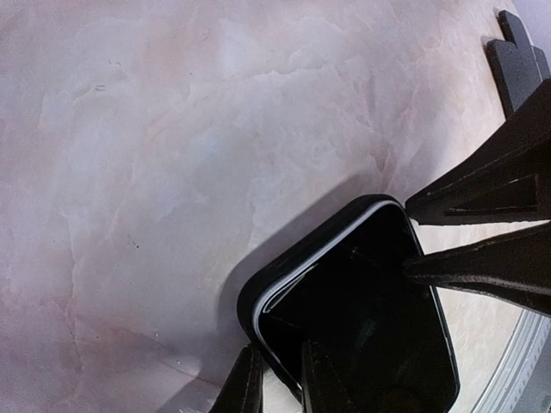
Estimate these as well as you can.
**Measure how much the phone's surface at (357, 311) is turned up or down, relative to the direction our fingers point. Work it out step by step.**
Normal (right, down, forward): [0.41, 0.00, -0.91]
Fingers: [0.00, -0.44, 0.90]
Result: up by 25°

